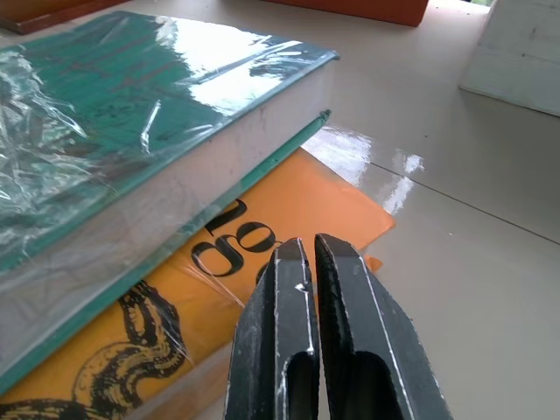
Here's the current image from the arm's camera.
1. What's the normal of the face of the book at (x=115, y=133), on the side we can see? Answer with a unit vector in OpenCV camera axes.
[-0.03, -0.71, -0.70]
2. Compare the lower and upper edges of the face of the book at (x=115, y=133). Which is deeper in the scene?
upper
